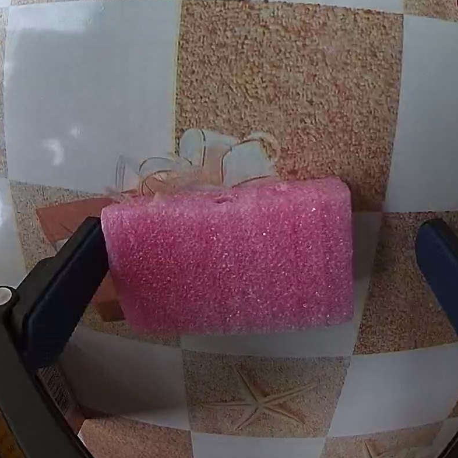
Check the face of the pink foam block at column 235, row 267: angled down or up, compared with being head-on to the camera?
Down
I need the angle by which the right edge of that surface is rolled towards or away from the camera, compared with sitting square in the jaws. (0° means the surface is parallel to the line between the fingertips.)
Towards by 2 deg
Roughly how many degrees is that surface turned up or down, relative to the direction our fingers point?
Up by 14 deg
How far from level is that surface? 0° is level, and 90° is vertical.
5 deg
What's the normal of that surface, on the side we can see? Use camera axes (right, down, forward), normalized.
x=-0.12, y=0.33, z=-0.94
